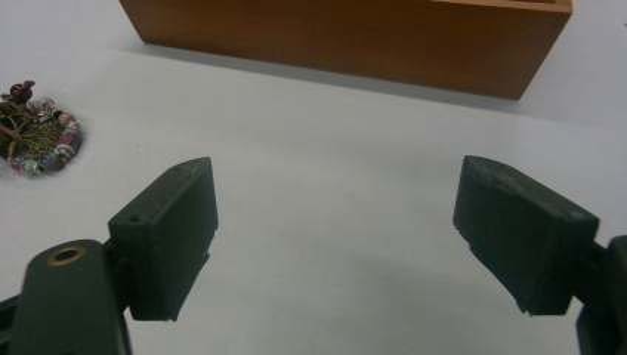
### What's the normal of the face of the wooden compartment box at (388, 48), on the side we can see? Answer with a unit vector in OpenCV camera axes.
(-0.31, 0.79, -0.53)

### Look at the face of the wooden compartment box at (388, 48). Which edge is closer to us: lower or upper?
the upper edge

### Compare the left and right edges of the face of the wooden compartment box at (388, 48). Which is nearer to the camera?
the right edge

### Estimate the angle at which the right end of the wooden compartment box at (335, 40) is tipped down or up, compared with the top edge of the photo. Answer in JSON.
{"direction": "down", "degrees": 4}

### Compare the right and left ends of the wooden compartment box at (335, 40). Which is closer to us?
the right end

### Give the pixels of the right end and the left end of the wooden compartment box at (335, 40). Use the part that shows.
(555, 57) and (125, 24)

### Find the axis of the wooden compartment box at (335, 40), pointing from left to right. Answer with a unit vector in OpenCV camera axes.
(0.95, 0.19, -0.27)

